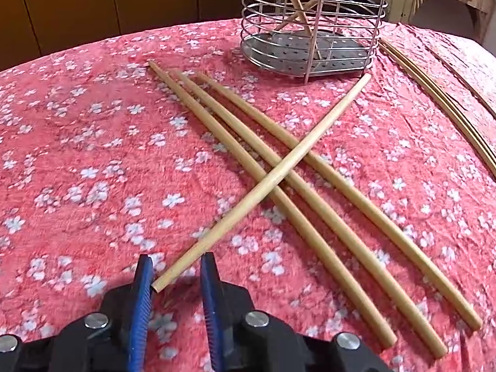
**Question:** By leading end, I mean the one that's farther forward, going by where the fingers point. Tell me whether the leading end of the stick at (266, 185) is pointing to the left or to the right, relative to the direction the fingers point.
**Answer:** To the right

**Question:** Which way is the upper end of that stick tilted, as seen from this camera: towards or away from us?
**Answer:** Away from us

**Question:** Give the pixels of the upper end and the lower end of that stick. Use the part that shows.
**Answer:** (369, 74) and (154, 289)

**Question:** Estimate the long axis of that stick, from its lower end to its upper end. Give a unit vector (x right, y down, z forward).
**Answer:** (0.61, -0.56, 0.56)

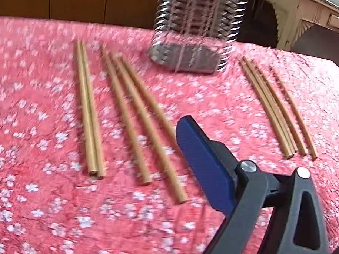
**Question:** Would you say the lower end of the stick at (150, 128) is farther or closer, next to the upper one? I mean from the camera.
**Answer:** Closer

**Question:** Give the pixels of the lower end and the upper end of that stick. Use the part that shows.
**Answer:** (183, 202) and (114, 54)

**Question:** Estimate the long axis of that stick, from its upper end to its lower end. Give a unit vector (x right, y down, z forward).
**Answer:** (0.41, 0.73, -0.55)

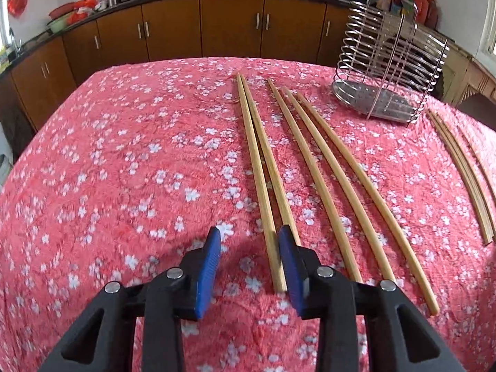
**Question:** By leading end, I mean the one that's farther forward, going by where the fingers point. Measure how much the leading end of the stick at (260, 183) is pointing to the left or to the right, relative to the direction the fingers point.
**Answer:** 9 degrees to the left

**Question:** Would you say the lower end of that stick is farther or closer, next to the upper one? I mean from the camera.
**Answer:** Closer

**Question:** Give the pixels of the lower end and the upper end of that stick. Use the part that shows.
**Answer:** (280, 292) and (238, 74)

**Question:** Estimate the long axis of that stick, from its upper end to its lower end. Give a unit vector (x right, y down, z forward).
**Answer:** (0.12, 0.80, -0.59)

